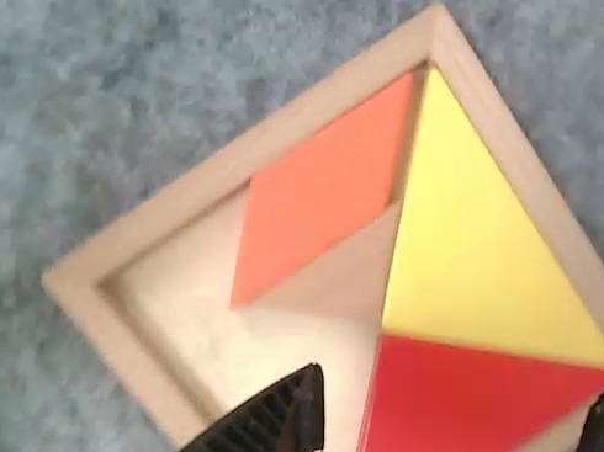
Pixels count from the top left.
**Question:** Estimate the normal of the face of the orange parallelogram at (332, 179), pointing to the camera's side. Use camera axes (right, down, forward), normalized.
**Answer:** (-0.05, 0.03, -1.00)

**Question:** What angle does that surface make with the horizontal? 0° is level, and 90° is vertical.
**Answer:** 1°

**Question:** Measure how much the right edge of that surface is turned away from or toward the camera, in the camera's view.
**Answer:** 0°

